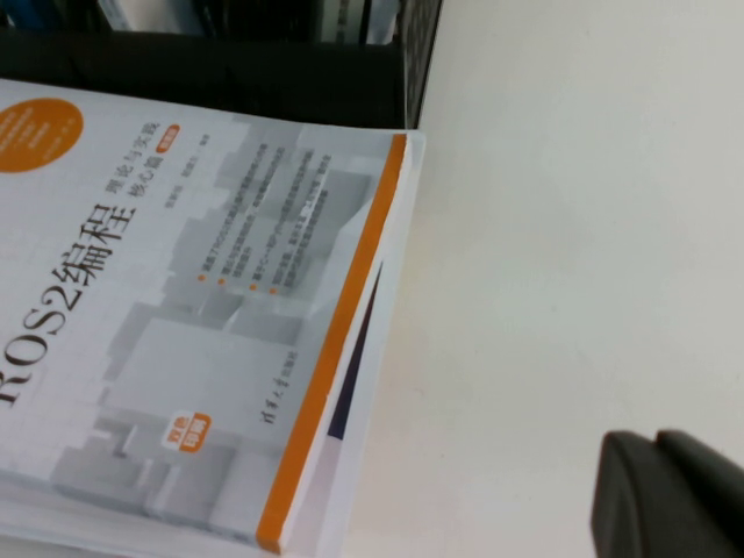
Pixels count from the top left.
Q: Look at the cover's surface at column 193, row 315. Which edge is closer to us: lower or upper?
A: the lower edge
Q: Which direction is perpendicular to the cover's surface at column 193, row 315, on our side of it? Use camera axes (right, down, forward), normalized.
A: (-0.03, -0.60, -0.80)
